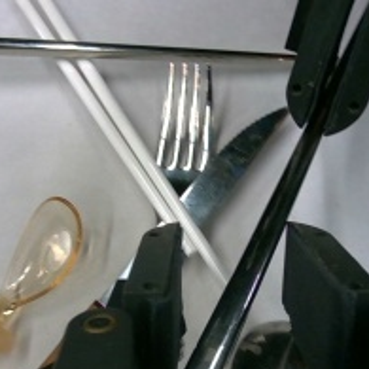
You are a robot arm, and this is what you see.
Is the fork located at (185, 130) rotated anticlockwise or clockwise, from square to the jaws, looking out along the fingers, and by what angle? clockwise by 5°
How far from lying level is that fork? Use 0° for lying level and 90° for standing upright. 4°
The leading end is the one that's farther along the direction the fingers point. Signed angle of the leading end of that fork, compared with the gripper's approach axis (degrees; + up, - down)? 47
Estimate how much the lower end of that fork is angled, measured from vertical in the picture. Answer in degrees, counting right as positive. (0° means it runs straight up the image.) -6
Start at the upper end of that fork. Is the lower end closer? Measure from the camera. yes
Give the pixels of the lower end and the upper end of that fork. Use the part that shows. (179, 194) and (192, 63)
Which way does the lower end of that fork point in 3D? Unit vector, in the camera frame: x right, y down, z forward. [-0.08, 0.85, -0.52]
